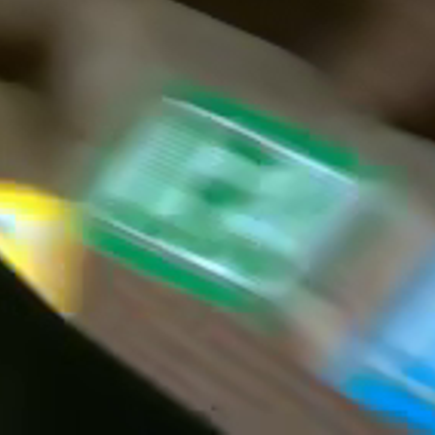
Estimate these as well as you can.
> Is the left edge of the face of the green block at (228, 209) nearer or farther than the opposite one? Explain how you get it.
Normal (right, down, forward): [0.26, 0.48, -0.84]
Result: Nearer.
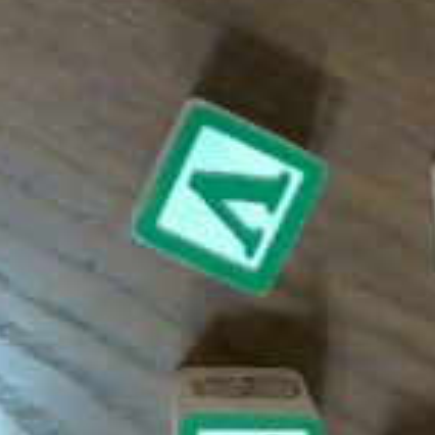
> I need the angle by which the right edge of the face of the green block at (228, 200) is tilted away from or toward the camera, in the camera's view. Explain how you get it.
Normal (right, down, forward): [0.06, 0.16, -0.99]
Result: 4 degrees away.
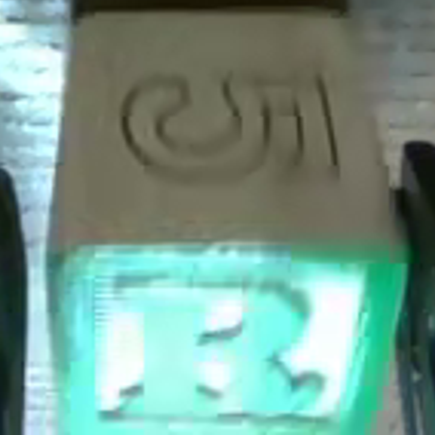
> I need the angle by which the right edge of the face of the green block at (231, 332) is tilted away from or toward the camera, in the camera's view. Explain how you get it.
Normal (right, down, forward): [0.06, 0.69, -0.72]
Result: 6 degrees away.
